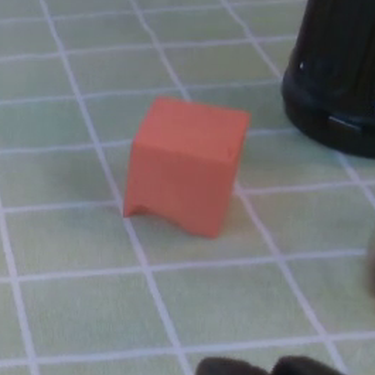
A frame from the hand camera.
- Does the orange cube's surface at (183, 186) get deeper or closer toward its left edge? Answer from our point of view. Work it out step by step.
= Normal (right, down, forward): (-0.21, 0.55, -0.81)
Result: deeper
